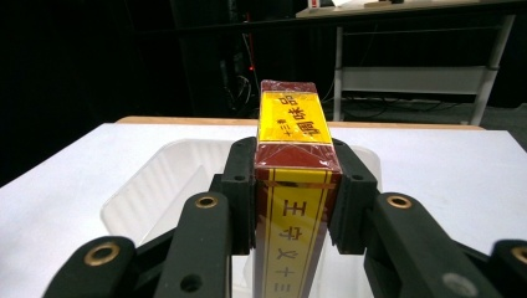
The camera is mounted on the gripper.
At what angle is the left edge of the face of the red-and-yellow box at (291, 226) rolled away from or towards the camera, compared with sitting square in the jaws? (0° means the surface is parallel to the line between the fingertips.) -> Away from the camera by 1 degree
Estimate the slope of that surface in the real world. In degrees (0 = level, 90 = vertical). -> 89 degrees
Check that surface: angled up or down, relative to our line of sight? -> Down
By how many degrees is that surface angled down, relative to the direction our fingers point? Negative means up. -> 14
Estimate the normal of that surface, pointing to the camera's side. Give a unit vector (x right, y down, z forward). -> [-0.02, 0.52, -0.85]
